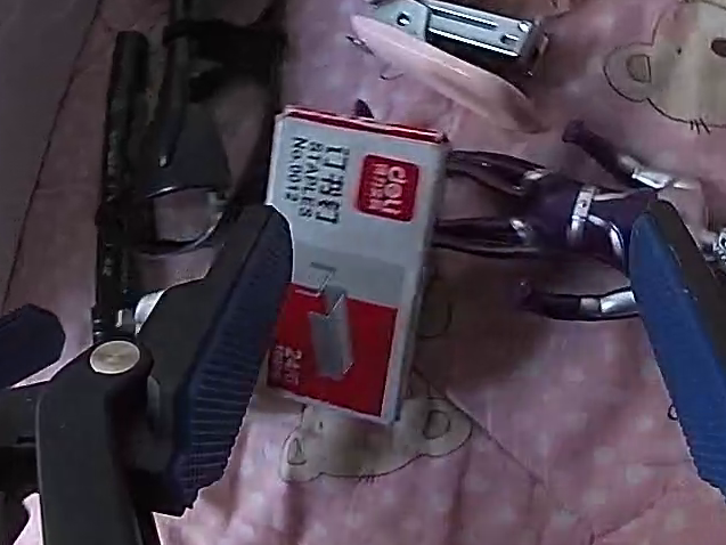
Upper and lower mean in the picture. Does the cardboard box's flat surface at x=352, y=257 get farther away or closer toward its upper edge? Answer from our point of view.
closer
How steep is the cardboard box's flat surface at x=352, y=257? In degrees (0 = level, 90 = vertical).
25 degrees
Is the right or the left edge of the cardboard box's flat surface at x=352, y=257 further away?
the left edge
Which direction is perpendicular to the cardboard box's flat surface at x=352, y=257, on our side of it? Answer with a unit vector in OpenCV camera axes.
(-0.32, 0.26, -0.91)
